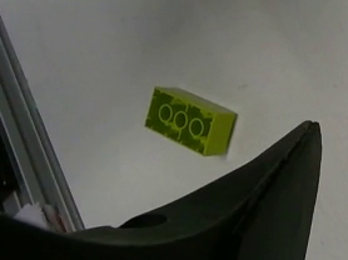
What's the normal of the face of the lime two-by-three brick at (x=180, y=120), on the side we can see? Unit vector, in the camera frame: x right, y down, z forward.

(-0.72, 0.01, -0.70)

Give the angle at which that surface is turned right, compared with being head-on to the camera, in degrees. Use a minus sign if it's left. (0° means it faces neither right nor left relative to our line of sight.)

-45

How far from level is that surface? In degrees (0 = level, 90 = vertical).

2 deg

